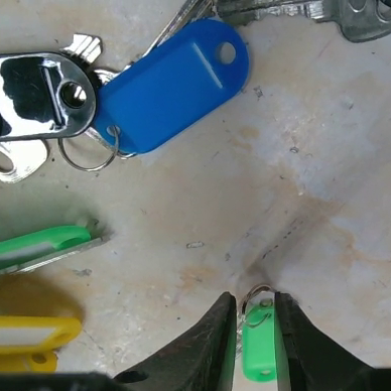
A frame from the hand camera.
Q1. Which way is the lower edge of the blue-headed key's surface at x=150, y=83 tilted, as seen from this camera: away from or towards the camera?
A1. Away

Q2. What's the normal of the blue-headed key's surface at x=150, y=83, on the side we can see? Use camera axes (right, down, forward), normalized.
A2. [0.06, 0.44, -0.89]

